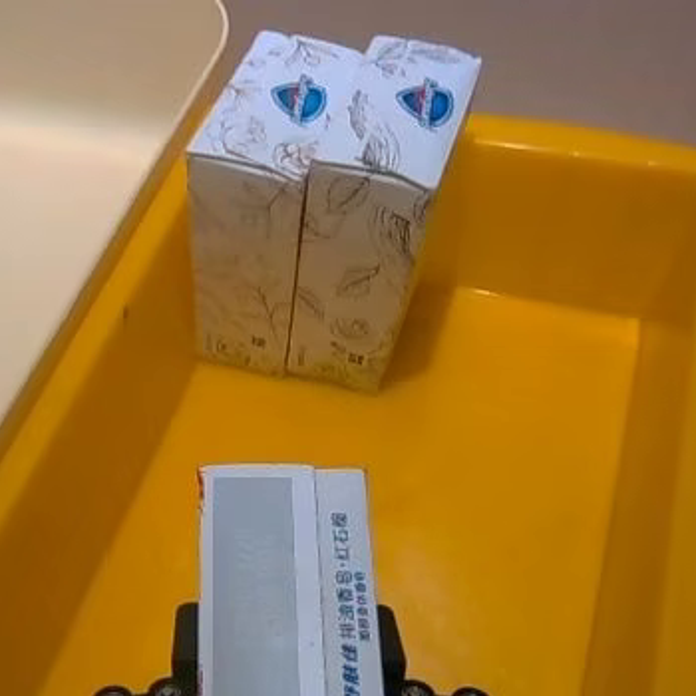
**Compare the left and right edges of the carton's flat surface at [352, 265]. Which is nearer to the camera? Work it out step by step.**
Normal (right, down, forward): [-0.27, 0.74, -0.62]
Result: The right edge

